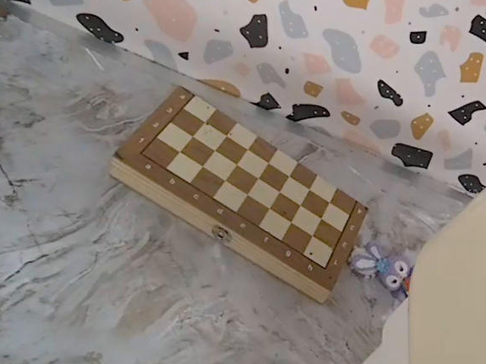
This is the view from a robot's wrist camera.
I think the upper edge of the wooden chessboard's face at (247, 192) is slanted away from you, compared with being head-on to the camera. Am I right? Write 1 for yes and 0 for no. 1
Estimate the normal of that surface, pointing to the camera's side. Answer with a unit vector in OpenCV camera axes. x=0.27, y=-0.59, z=-0.76
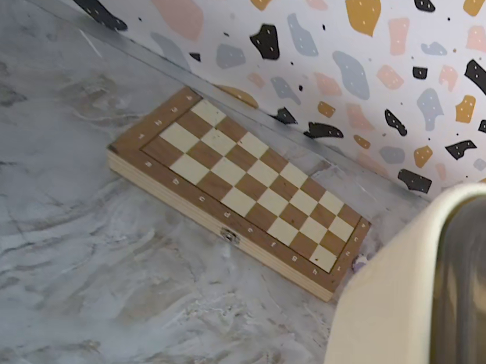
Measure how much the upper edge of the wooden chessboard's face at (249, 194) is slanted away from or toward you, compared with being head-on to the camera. 35 degrees away from me
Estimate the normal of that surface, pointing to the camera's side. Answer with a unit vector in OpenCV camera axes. x=0.19, y=-0.58, z=-0.79
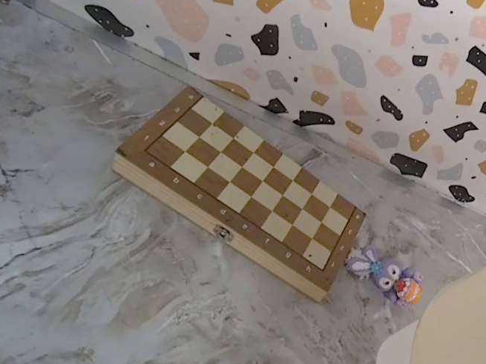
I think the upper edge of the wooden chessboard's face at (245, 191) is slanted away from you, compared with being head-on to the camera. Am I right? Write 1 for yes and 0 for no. 1
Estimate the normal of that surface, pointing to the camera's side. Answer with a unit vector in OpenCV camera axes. x=0.28, y=-0.55, z=-0.79
